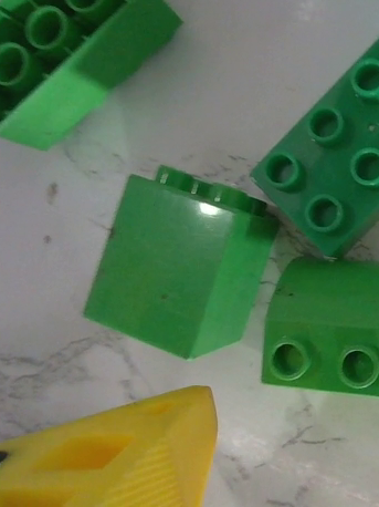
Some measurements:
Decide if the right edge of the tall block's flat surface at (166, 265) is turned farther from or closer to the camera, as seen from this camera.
Closer.
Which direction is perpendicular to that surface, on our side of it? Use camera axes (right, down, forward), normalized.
x=-0.47, y=-0.04, z=-0.88
